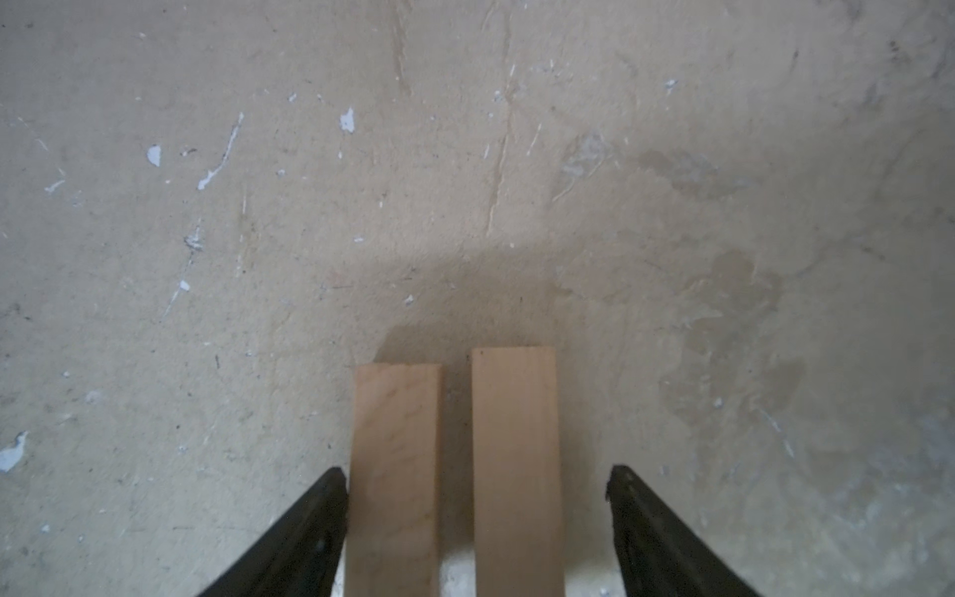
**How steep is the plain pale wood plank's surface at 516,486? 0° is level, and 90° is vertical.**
1°.

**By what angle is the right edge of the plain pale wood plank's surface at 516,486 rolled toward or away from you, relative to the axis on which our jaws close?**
1° toward.

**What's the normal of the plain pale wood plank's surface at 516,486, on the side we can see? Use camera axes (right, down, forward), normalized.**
[0.00, -0.14, -0.99]

